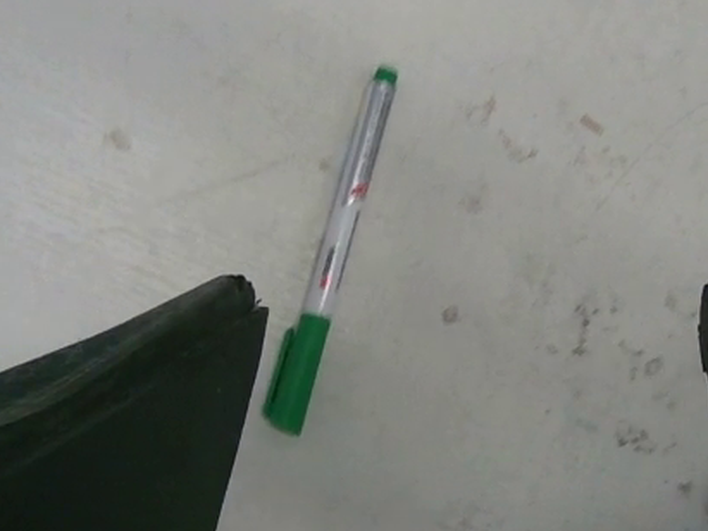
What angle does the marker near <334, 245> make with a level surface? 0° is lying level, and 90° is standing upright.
1 degree
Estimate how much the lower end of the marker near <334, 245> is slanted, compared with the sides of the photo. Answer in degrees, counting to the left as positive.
17
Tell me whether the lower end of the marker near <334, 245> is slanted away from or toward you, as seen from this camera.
Toward
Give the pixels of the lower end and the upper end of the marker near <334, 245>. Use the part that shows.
<279, 432> and <388, 66>
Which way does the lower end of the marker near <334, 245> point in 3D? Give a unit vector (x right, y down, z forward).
x=-0.26, y=0.95, z=-0.18
